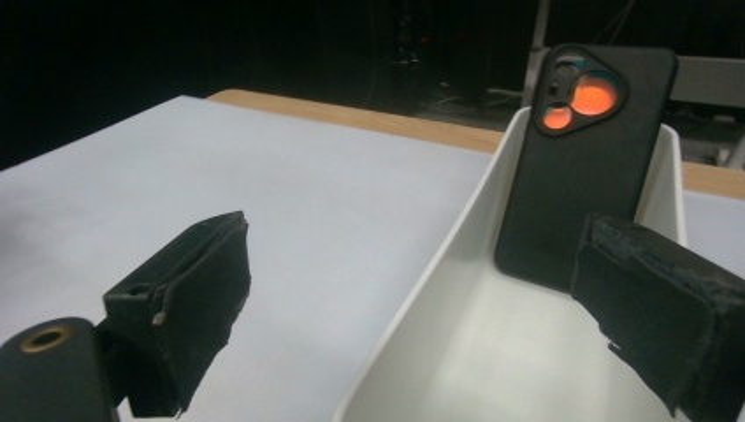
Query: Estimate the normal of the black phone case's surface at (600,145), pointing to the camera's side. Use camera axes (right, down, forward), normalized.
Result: (-0.40, -0.06, -0.91)
